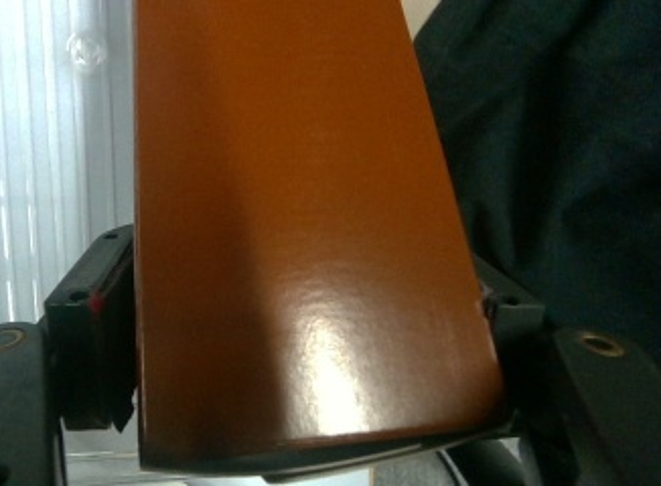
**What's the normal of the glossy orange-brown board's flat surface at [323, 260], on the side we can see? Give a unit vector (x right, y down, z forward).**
x=0.26, y=-0.27, z=-0.93

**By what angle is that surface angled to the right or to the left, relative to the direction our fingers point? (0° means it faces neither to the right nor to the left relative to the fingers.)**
3° to the right

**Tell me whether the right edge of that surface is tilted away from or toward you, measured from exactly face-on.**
away from me

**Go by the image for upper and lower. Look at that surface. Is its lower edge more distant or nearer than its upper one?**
nearer

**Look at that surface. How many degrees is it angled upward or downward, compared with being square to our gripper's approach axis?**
33° upward

